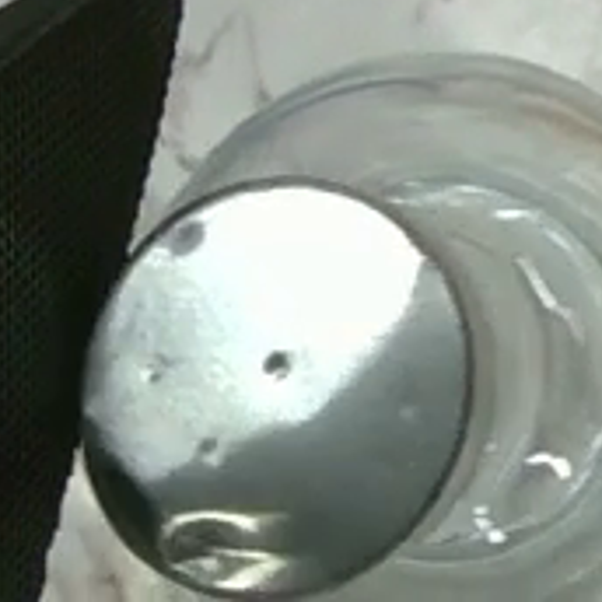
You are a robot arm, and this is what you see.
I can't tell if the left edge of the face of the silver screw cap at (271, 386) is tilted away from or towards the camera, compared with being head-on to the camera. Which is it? away
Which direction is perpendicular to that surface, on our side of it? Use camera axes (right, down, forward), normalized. (-0.21, -0.04, -0.98)
